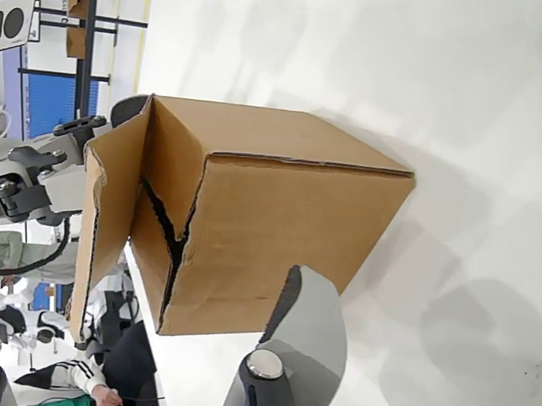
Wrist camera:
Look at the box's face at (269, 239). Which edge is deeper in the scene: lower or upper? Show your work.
Normal (right, down, forward): x=0.40, y=0.51, z=-0.76
Result: the lower edge
